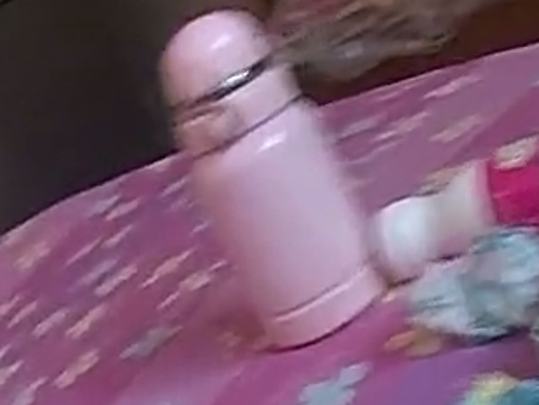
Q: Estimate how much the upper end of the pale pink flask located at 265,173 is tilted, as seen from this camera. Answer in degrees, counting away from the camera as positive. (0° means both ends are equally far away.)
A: -7
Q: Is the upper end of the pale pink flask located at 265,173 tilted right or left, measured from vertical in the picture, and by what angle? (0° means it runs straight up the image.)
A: Left by 21°.
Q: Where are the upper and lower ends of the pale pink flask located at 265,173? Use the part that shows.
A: 206,13 and 331,332
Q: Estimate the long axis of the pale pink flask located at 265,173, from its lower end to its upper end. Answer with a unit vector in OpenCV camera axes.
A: [-0.42, -0.90, -0.14]
